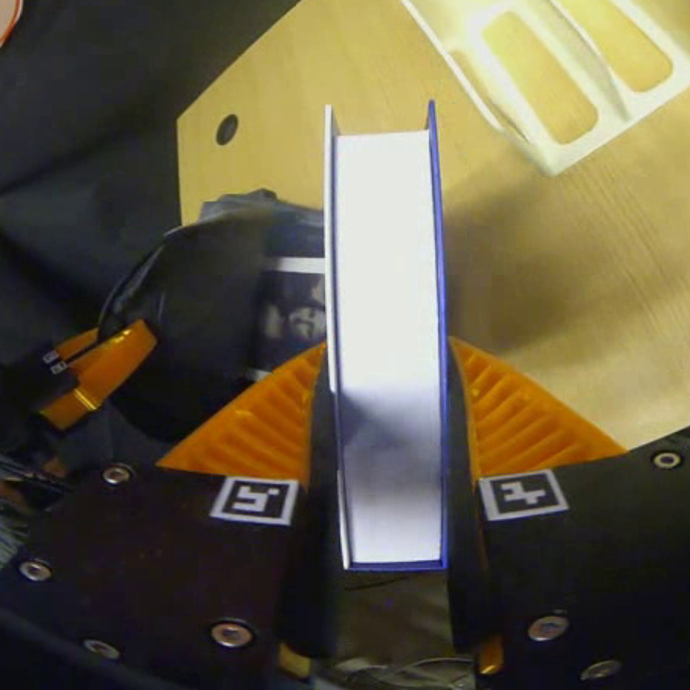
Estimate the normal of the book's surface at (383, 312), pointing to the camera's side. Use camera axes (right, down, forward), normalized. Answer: [-0.12, 0.07, -0.99]
